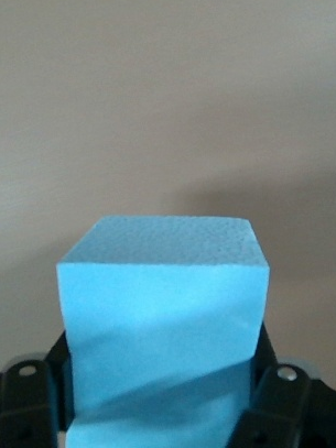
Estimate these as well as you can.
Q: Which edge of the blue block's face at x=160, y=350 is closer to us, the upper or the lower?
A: The upper edge.
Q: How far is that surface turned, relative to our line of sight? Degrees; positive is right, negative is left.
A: -4
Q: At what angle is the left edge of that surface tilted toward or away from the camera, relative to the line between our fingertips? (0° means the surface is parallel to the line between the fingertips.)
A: 0 deg.
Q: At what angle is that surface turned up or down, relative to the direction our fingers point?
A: Down by 6 deg.
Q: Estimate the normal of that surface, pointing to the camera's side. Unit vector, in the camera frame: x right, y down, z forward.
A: [-0.05, 0.28, -0.96]
